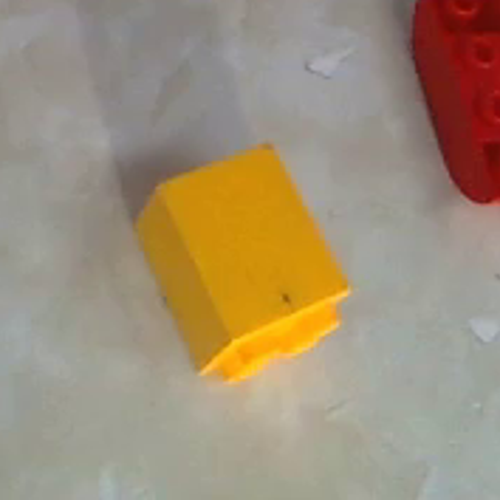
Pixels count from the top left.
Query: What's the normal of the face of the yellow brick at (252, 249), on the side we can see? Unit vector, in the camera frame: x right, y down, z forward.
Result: x=0.24, y=-0.30, z=-0.93
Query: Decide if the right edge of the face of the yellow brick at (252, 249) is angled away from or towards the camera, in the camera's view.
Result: away from the camera
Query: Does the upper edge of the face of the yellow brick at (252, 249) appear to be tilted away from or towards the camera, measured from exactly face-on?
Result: away from the camera
